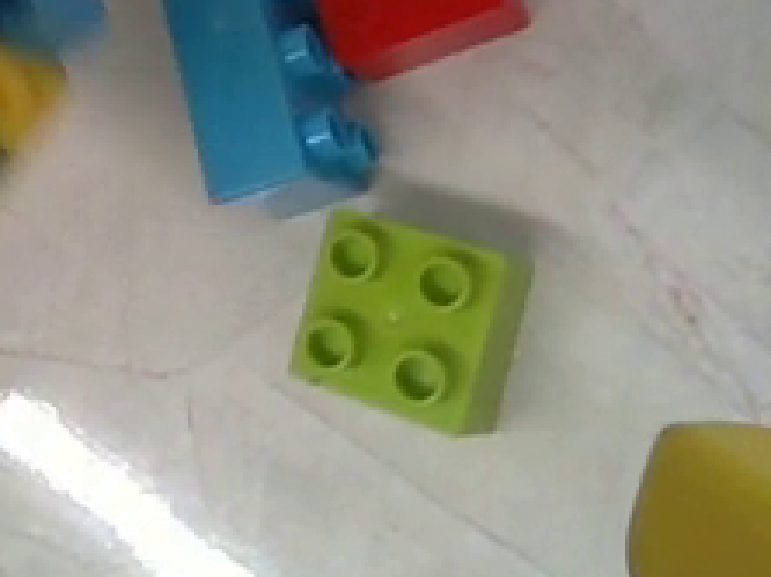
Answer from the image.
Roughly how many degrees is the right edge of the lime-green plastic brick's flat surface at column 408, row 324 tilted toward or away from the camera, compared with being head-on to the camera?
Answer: toward by 18°
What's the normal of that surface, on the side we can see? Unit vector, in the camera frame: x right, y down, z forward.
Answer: [-0.33, -0.07, -0.94]
